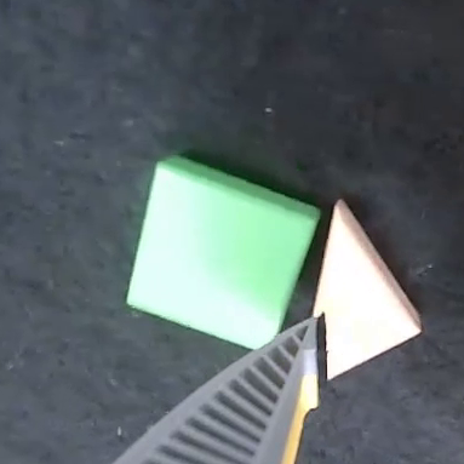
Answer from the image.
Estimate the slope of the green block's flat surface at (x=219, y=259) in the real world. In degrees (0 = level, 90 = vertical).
1°
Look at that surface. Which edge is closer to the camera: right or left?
Right
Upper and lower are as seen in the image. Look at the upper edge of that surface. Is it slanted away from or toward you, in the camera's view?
Toward
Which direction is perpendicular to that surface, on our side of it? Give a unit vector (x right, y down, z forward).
[-0.25, 0.33, -0.91]
